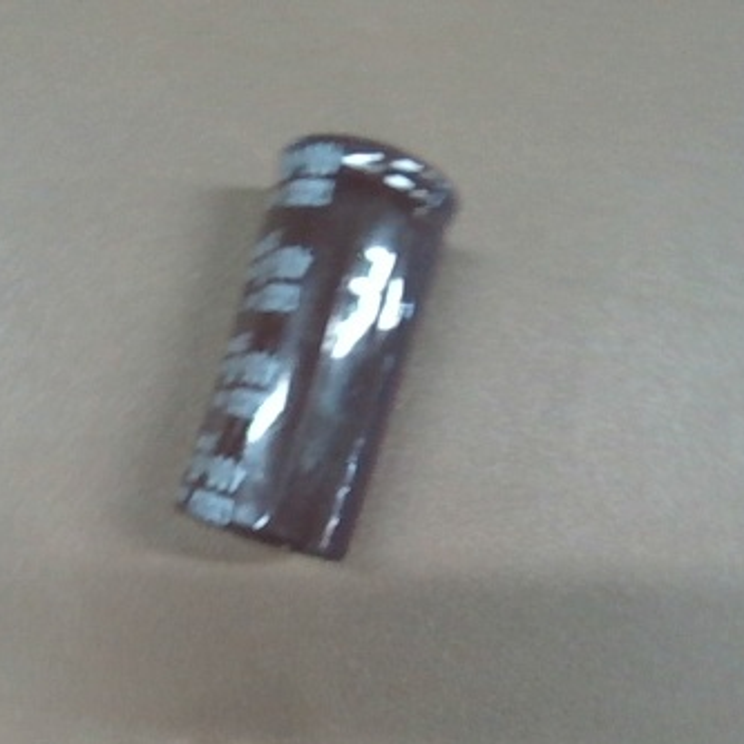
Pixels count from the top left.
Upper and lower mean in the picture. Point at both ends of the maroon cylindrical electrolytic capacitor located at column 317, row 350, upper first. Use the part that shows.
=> column 379, row 142 and column 261, row 540
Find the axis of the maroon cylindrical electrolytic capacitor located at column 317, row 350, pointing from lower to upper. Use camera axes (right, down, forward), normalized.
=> [0.28, -0.95, 0.18]
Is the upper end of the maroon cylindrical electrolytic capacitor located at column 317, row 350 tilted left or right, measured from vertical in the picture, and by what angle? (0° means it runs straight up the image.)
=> right by 16 degrees
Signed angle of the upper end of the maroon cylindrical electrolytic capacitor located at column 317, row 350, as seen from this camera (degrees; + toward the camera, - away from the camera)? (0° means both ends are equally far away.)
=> -11
